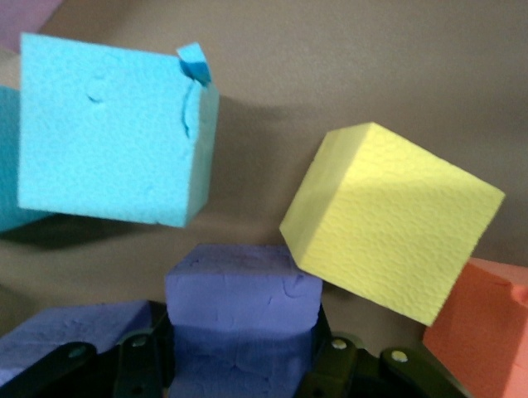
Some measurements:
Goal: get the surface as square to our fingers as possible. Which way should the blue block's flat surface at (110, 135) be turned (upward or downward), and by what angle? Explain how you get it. Normal (right, down, forward): [0.05, 0.12, -0.99]
Fingers: [0.01, -0.08, 1.00]
Result: turn it up by 3°
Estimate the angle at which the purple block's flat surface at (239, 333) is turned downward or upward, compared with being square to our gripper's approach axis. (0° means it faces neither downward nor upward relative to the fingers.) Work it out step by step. Normal (right, down, forward): [0.01, 0.12, -0.99]
Fingers: [0.01, -0.08, 1.00]
Result: down by 3°
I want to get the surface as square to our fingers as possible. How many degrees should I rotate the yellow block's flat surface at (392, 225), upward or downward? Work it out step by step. Normal (right, down, forward): [0.03, 0.12, -0.99]
Fingers: [0.01, -0.08, 1.00]
Result: turn it up by 3°
